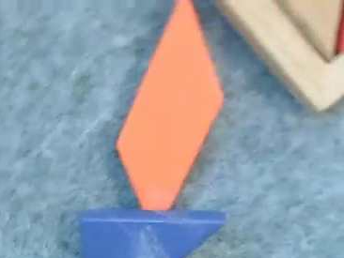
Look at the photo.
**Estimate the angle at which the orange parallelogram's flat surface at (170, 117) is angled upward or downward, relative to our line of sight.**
2 degrees down.

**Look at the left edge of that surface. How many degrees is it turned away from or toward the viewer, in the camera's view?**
3 degrees toward.

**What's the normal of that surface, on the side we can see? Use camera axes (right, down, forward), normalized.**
[0.05, 0.07, -1.00]

